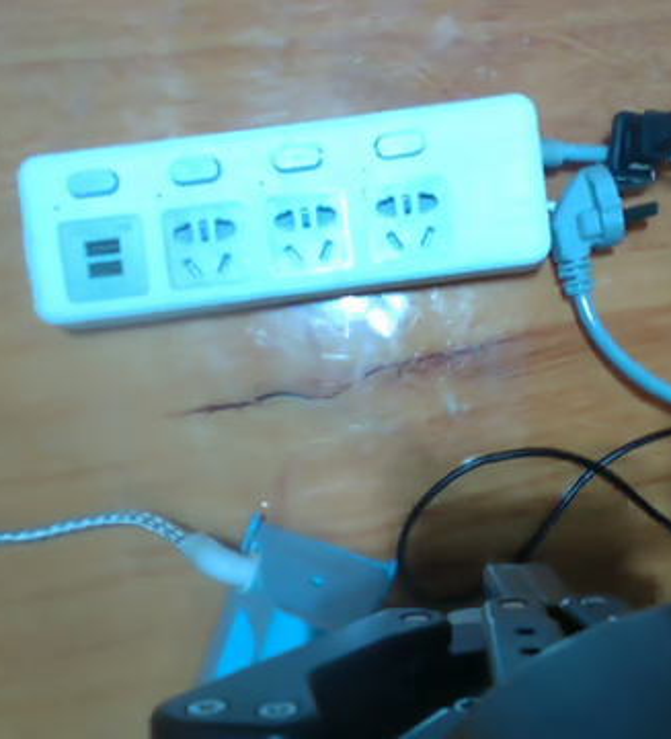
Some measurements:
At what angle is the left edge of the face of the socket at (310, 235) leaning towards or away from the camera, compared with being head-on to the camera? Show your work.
Normal (right, down, forward): (-0.06, 0.01, -1.00)
Result: 5° away.
